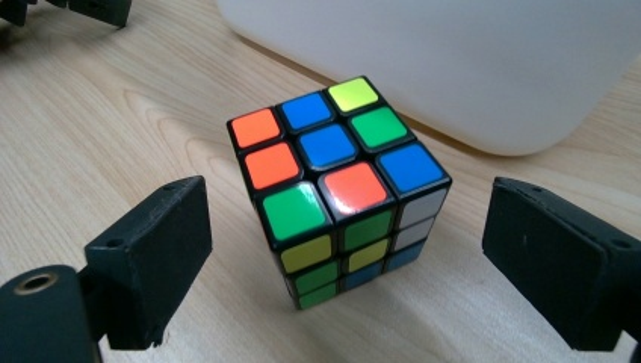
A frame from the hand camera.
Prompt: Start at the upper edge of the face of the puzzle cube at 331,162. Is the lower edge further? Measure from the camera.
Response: No.

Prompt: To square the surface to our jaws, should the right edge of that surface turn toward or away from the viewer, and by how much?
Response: Turn it away from the viewer by 4°.

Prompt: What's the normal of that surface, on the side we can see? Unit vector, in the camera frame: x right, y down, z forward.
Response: [-0.07, -0.58, -0.81]

